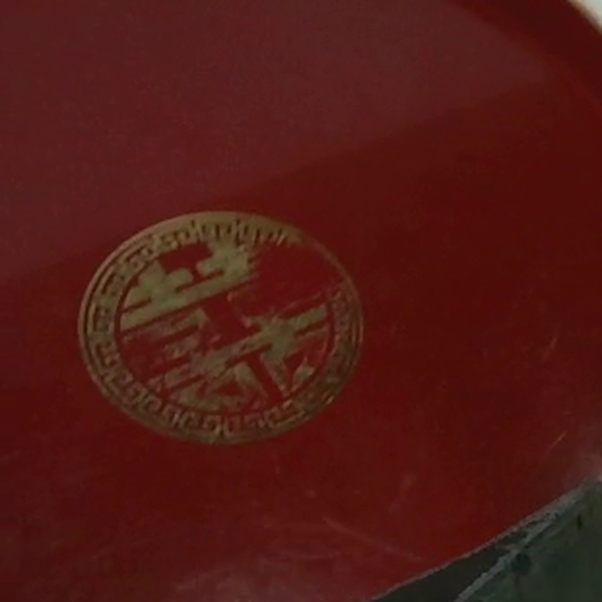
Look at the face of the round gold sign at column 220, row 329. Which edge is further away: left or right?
The left edge

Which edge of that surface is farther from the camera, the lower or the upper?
The upper edge

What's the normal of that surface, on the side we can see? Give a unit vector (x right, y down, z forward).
[-0.12, -0.25, -0.96]

